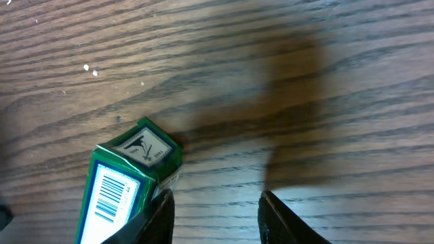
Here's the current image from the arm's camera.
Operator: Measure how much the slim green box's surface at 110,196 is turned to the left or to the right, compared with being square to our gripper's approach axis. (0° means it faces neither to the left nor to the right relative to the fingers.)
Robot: left by 15°
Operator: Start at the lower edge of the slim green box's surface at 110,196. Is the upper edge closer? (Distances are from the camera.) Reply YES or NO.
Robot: YES
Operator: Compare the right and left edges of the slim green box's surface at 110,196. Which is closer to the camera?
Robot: right
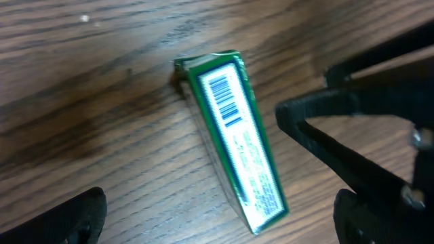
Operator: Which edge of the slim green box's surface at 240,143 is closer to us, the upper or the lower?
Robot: upper
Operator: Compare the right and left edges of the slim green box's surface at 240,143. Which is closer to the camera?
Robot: left
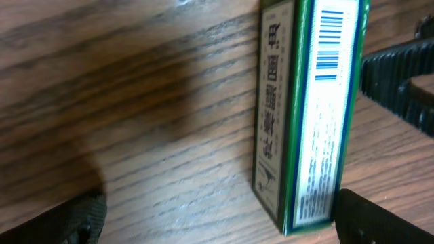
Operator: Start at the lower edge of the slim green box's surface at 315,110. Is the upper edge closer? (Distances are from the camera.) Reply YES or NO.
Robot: YES
